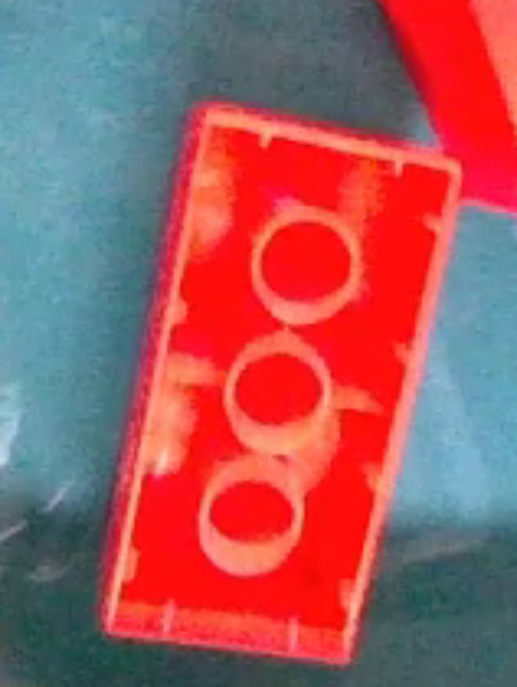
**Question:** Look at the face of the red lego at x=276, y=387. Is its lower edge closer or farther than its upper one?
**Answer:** Farther

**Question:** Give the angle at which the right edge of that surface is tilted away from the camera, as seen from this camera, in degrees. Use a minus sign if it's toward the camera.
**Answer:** 9

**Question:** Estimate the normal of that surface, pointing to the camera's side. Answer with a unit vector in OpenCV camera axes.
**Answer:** [0.14, 0.21, -0.97]

